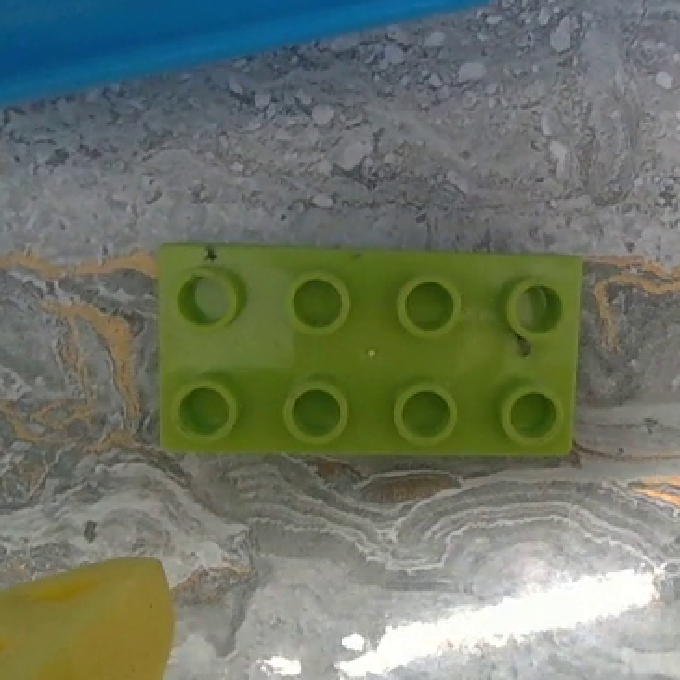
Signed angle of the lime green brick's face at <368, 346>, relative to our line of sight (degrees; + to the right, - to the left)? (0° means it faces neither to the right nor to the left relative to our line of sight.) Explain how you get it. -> Normal (right, down, forward): x=-0.06, y=0.12, z=-0.99
Result: -1
